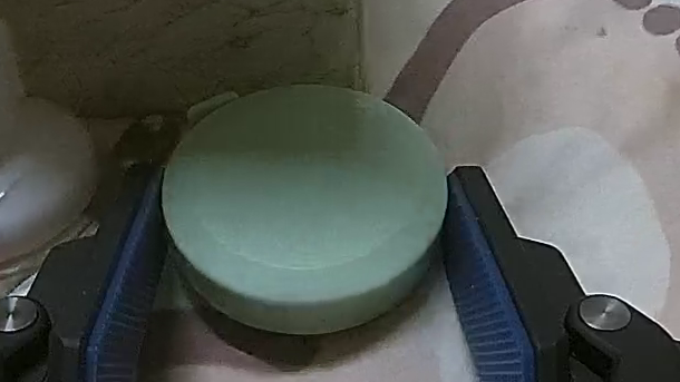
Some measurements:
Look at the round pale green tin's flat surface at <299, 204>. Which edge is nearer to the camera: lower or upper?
lower

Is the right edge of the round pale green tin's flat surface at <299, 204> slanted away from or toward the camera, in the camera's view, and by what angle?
3 degrees toward

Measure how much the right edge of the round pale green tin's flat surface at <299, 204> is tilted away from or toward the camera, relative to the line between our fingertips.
2 degrees toward

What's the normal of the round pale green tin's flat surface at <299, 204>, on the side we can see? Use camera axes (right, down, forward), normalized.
[0.01, -0.58, -0.82]

